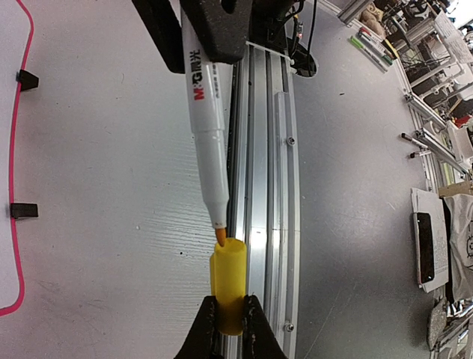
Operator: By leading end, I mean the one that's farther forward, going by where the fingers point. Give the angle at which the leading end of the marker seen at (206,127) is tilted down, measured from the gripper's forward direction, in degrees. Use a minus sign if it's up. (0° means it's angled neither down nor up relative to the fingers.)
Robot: -75
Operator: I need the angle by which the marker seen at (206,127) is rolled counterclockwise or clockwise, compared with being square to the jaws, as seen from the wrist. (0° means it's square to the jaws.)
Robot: Counterclockwise by 8 degrees
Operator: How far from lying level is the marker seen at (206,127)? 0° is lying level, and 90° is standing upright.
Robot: 23 degrees
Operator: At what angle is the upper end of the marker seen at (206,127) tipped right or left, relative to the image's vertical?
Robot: Left by 8 degrees
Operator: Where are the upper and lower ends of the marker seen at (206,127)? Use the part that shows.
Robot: (191,8) and (224,245)
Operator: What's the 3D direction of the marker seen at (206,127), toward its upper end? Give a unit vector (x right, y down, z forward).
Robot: x=-0.13, y=-0.97, z=-0.20
